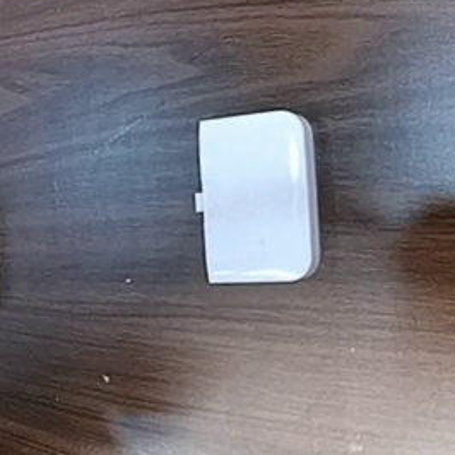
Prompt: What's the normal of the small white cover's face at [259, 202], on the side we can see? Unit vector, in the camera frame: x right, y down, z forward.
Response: [-0.39, 0.04, -0.92]

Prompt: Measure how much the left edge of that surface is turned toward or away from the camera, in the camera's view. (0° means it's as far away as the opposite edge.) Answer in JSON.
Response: {"direction": "away", "degrees": 20}

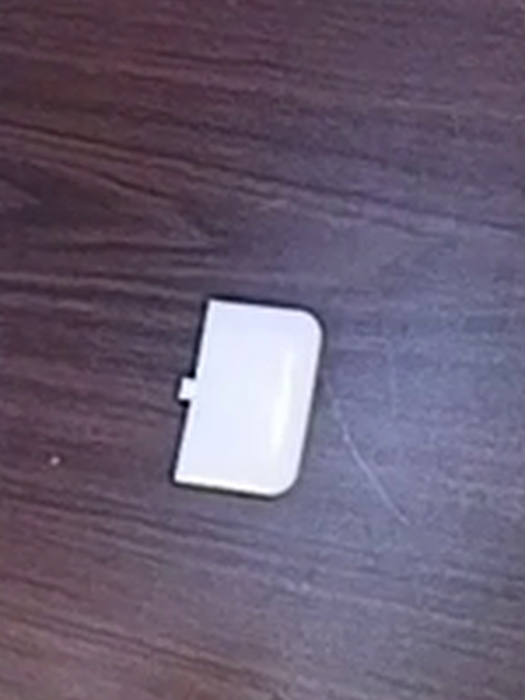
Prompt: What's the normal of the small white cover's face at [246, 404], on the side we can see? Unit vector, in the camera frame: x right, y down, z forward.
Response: [-0.04, -0.17, -0.98]

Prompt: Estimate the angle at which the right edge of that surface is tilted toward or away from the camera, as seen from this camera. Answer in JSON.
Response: {"direction": "toward", "degrees": 3}

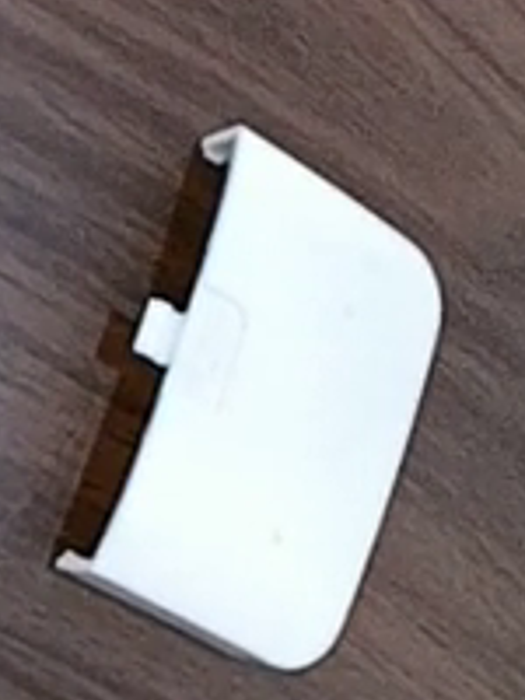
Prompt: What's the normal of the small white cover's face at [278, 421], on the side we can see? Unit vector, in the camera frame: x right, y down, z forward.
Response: [0.57, -0.06, -0.82]

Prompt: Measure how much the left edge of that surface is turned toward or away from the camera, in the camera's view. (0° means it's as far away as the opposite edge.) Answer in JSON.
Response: {"direction": "toward", "degrees": 36}

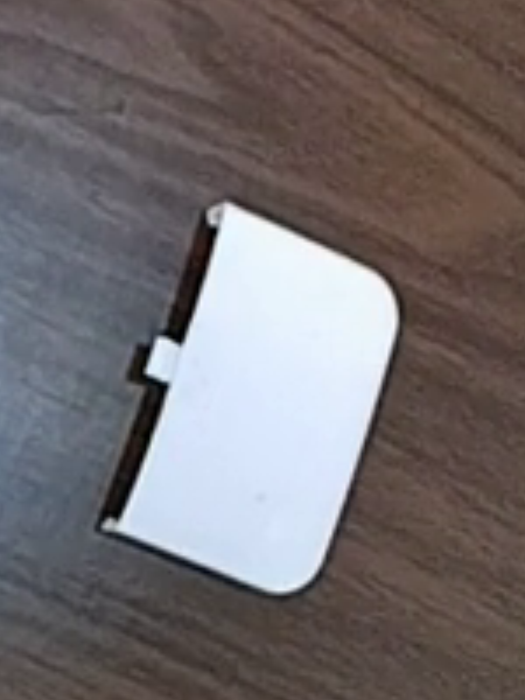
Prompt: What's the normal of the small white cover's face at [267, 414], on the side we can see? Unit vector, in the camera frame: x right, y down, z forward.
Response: [0.39, -0.06, -0.92]

